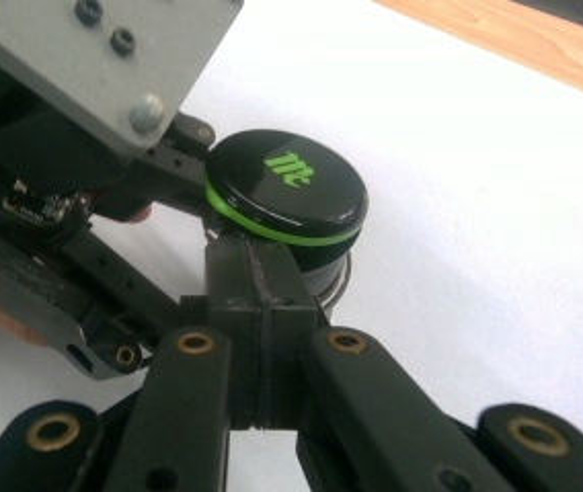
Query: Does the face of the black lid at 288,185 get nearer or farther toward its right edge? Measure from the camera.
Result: Farther
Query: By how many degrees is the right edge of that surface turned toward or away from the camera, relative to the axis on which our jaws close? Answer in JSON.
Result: {"direction": "toward", "degrees": 1}
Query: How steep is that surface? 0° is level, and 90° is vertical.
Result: 11°
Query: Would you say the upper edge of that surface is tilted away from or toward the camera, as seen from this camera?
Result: Away
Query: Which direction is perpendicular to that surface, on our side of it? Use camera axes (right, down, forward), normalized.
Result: (0.13, -0.67, -0.73)
